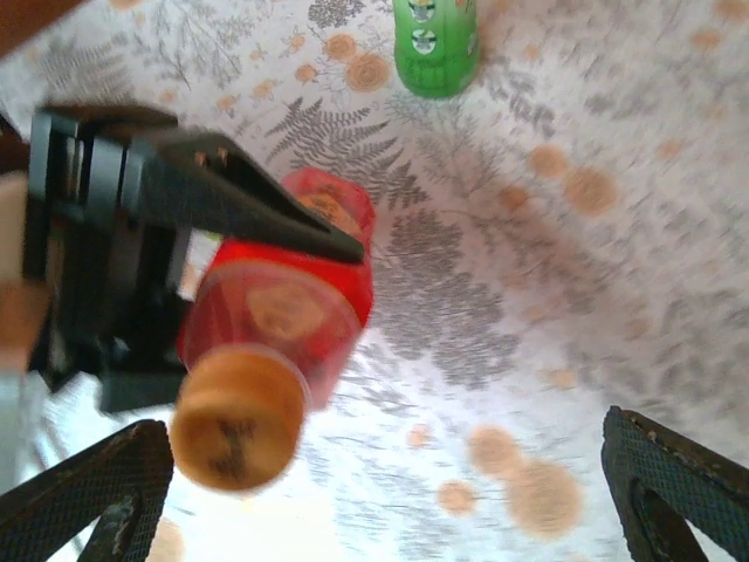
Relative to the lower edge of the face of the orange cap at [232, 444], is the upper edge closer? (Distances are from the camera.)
yep
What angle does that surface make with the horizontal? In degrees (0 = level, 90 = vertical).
29°
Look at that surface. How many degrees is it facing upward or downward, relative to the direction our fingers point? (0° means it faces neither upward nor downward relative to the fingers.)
16° up
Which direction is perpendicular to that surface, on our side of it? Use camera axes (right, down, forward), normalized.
[0.03, 0.19, -0.98]
